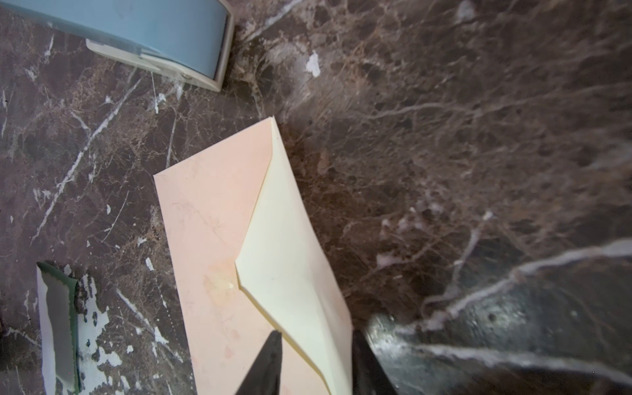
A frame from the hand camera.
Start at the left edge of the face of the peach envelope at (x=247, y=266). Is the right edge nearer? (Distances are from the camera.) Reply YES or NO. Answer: YES
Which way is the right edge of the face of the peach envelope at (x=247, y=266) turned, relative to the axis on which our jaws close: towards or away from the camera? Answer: towards the camera
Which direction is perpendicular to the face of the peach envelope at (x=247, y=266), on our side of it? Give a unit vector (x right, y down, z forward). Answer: [-0.40, 0.06, -0.92]
